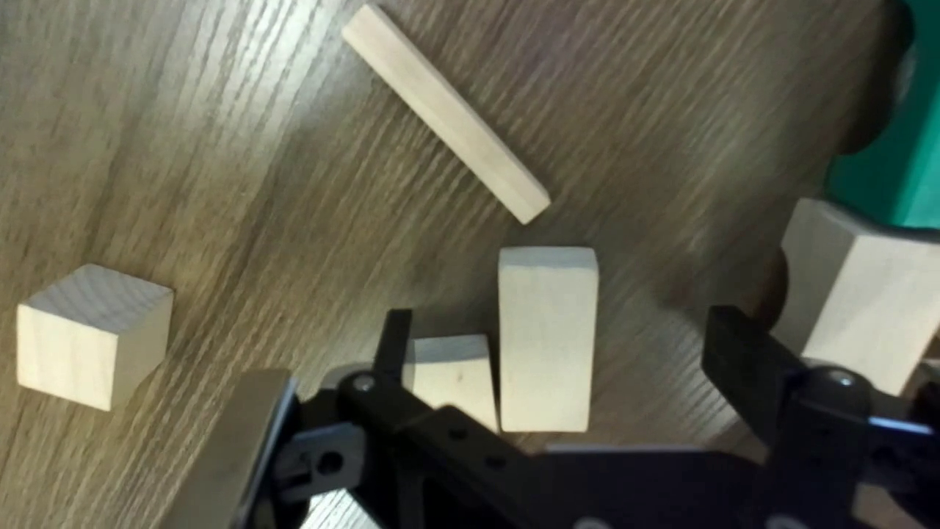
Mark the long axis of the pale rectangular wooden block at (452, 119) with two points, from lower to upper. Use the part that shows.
(539, 213) and (355, 14)
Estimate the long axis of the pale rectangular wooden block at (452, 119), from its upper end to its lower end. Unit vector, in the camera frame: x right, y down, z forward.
(0.69, 0.68, 0.24)
